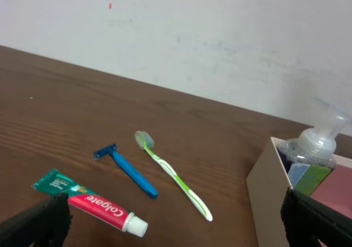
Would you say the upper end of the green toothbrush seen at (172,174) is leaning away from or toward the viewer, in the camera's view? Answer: away from the viewer
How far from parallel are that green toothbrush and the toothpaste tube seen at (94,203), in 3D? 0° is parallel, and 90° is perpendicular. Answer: 26°
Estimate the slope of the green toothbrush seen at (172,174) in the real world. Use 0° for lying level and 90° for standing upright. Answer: 0°
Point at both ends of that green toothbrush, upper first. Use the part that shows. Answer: (134,133) and (213,218)
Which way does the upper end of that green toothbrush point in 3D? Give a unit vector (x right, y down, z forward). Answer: (-0.62, -0.54, 0.57)
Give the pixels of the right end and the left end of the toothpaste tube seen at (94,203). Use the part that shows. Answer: (145,232) and (41,172)
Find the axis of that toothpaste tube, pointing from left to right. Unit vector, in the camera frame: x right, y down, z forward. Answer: (0.90, 0.34, -0.28)
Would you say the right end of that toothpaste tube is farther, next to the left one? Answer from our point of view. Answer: nope
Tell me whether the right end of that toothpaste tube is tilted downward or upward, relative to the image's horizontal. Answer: downward
